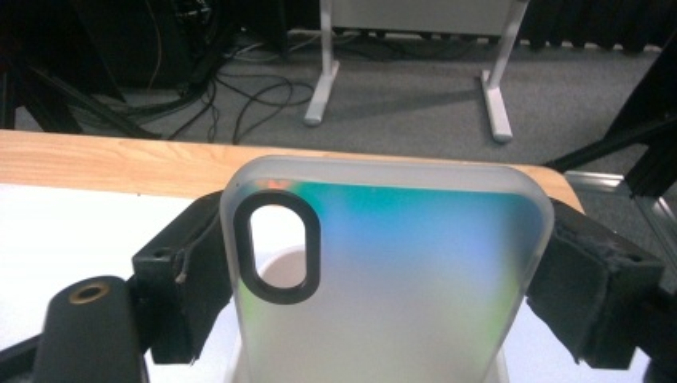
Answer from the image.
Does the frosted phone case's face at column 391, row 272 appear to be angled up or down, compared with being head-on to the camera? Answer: Down
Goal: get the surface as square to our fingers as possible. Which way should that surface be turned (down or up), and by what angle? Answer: Turn it up by 7°
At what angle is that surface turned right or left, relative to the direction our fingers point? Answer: Left by 2°
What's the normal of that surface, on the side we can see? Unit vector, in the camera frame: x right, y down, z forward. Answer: (-0.02, 0.43, -0.90)
